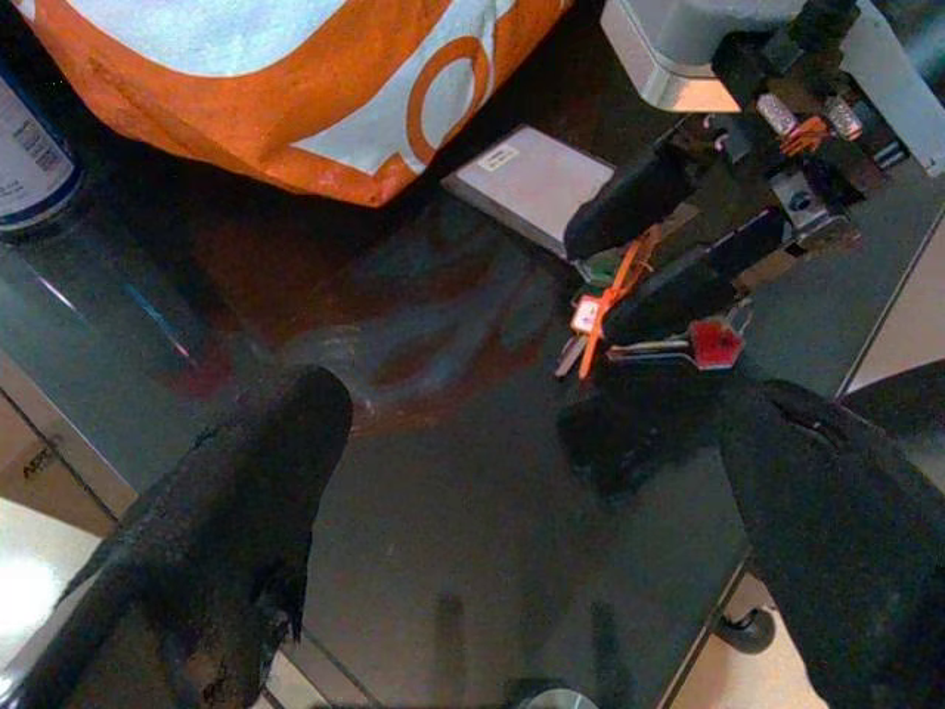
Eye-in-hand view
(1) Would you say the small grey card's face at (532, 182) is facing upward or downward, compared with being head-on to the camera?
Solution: Up
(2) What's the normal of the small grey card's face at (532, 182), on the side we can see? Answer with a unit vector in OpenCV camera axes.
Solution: [-0.11, -0.55, -0.83]
